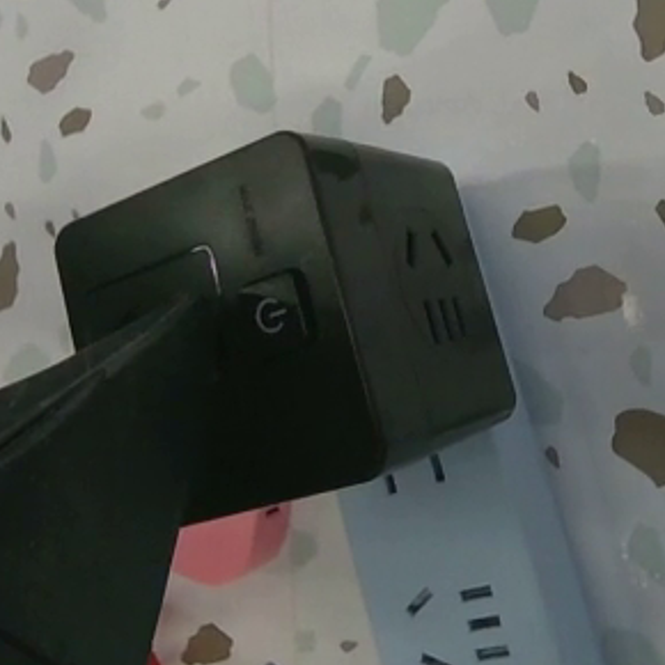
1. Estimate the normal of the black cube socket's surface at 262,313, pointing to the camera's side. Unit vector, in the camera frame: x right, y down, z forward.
x=-0.51, y=0.08, z=-0.86
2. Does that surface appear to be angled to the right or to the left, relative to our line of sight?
Left.
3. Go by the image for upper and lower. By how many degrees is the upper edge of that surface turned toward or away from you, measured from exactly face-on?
4 deg toward.
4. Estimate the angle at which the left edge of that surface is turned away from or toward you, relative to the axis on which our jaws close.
21 deg away.
